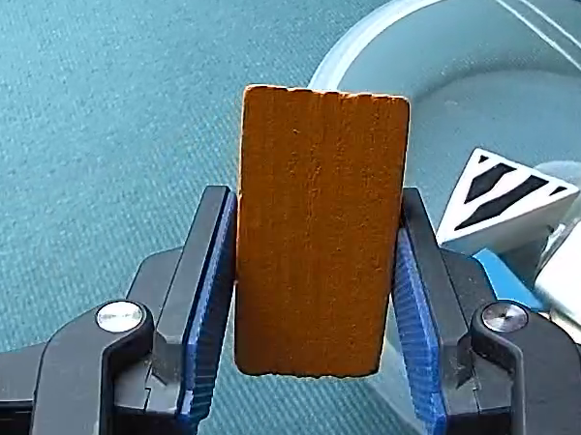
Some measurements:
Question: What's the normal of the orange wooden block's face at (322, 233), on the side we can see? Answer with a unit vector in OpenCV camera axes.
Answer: x=-0.01, y=0.31, z=-0.95

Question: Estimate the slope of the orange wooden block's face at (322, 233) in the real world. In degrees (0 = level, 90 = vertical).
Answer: 49 degrees

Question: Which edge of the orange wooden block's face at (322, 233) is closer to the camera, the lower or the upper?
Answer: The upper edge

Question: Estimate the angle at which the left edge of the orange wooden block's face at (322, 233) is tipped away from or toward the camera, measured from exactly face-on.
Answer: Toward the camera by 3 degrees

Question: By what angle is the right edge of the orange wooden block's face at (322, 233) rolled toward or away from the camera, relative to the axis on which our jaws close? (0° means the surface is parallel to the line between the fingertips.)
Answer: 0 degrees

